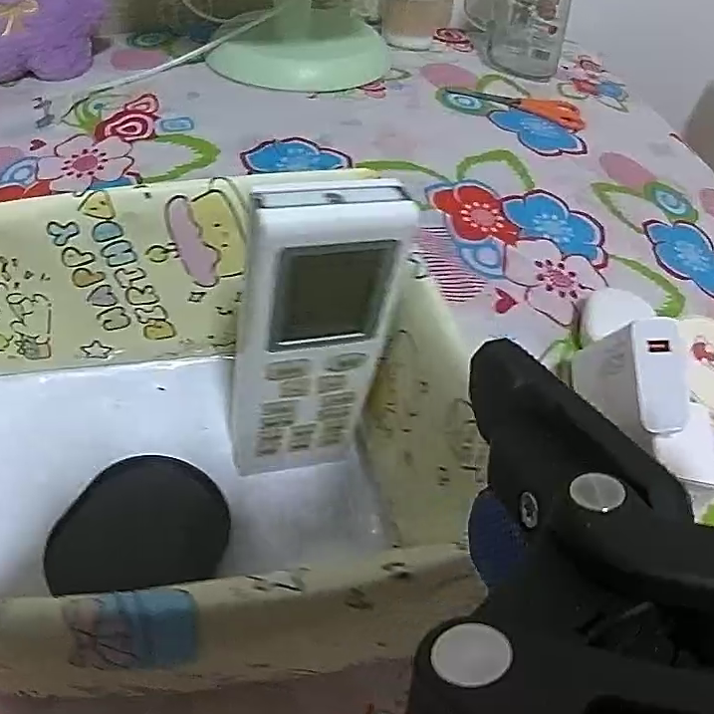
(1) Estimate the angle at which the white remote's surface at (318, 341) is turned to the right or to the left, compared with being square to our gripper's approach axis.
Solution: 8° to the right
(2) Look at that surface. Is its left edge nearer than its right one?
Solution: yes
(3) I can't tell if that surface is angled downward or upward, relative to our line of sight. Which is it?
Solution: downward
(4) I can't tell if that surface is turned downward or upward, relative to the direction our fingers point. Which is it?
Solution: downward
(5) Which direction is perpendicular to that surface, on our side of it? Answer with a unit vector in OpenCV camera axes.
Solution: (0.29, 0.73, -0.62)
